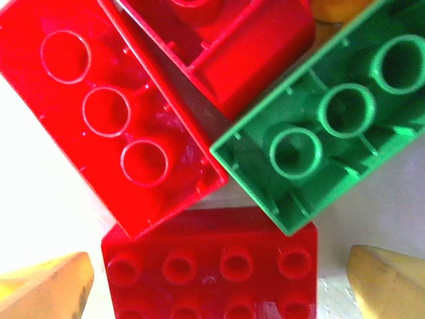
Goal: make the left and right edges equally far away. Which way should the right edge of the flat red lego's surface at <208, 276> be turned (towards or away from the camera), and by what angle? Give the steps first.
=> Normal (right, down, forward): x=-0.03, y=0.17, z=-0.98
Result: Turn it 3° away from the camera.
